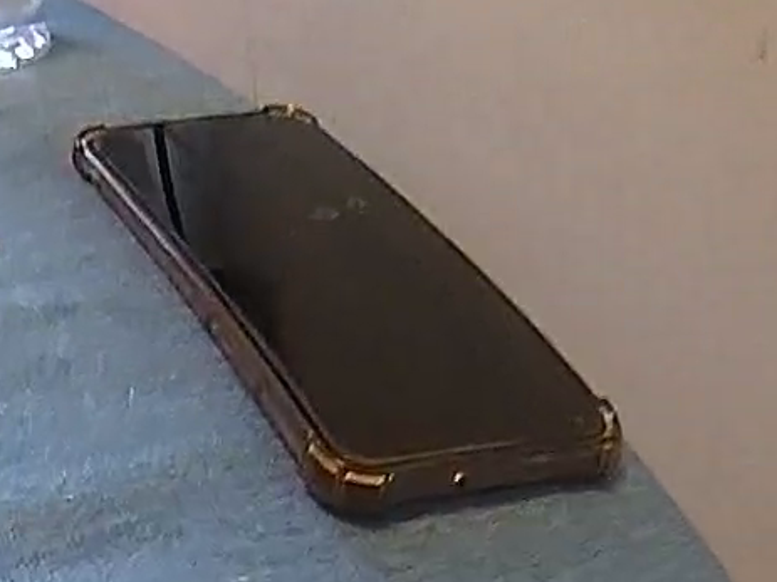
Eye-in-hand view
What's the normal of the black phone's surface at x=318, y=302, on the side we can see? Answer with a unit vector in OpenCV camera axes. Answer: (0.14, -0.84, -0.52)
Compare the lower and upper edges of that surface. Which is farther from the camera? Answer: upper
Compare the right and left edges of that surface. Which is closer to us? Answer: left
